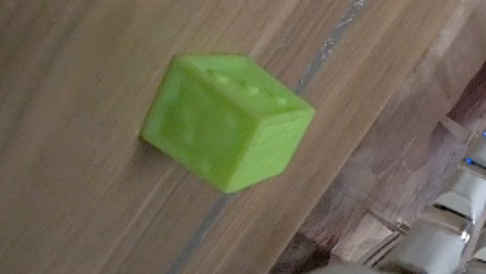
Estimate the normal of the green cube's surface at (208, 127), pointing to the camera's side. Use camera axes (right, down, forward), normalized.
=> [-0.57, 0.14, -0.81]
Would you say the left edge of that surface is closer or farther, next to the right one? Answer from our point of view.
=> farther
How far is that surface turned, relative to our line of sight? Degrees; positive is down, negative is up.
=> 9
